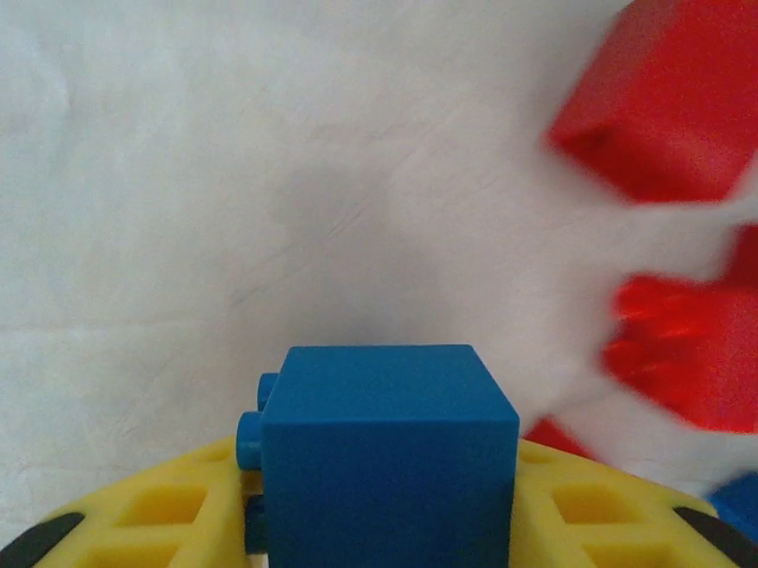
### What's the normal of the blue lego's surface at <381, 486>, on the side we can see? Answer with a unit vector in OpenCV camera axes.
x=0.06, y=0.17, z=-0.98

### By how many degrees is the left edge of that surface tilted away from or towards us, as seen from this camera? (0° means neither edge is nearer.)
towards us by 5°

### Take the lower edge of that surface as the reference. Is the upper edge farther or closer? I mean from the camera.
closer

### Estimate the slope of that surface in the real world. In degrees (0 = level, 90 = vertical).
2°

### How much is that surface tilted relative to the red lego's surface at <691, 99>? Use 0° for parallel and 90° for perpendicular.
2°

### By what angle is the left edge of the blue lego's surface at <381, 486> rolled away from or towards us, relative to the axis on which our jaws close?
towards us by 3°

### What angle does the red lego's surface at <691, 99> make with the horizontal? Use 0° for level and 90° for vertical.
0°

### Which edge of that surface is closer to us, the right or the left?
the left edge

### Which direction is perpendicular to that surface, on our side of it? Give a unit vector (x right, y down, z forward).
x=0.09, y=0.16, z=-0.98

